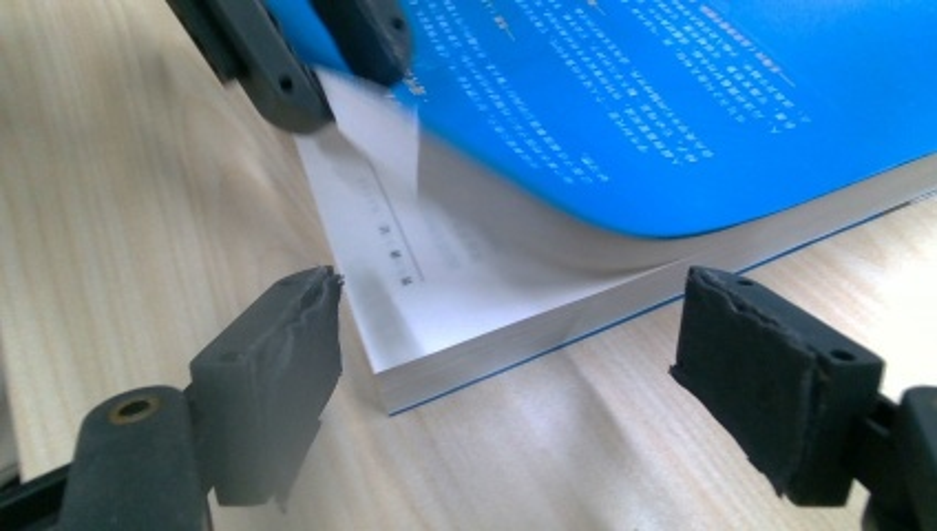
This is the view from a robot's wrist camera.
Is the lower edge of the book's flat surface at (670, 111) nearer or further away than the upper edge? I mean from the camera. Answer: Nearer.
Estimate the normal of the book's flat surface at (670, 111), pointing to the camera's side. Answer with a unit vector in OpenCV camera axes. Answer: (0.03, -0.53, -0.85)
